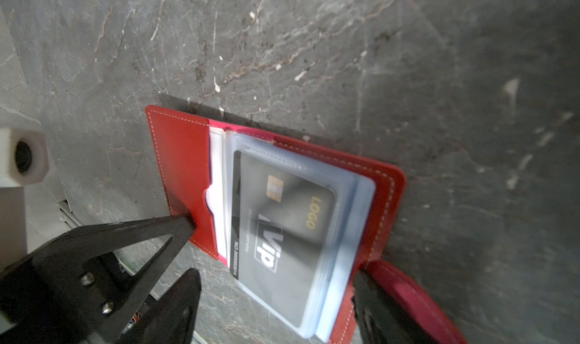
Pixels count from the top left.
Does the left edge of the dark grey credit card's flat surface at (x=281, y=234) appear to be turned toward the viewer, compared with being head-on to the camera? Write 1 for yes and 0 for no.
0

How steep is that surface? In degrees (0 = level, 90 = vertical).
1°

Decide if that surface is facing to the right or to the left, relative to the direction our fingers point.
to the left

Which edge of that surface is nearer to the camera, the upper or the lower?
the upper edge

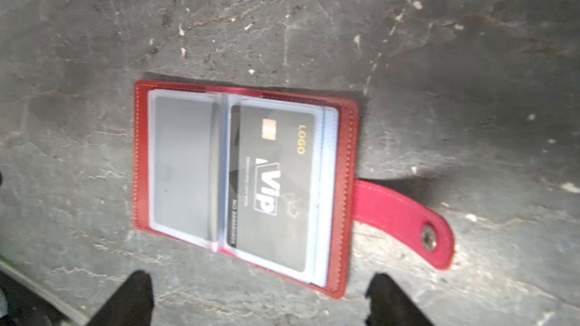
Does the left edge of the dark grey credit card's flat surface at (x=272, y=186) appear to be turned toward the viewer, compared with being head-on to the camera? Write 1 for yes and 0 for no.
0

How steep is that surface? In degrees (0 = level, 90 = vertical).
1°

